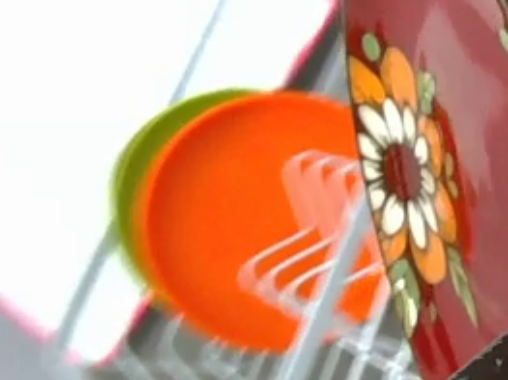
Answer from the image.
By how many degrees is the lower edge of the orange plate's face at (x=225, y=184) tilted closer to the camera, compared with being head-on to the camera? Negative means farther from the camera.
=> -4
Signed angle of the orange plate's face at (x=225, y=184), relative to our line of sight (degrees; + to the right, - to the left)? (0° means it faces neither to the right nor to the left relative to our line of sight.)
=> 2
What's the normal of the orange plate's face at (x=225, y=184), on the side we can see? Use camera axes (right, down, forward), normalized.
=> x=0.07, y=0.07, z=-1.00
